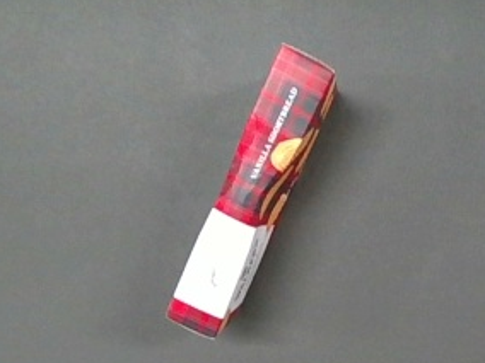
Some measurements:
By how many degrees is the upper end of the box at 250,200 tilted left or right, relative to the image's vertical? Right by 24 degrees.
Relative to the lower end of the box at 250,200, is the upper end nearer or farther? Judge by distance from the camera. Nearer.
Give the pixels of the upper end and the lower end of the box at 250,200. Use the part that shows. 312,57 and 193,330
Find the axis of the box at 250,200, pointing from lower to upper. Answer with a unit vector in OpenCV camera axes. [0.41, -0.90, -0.13]
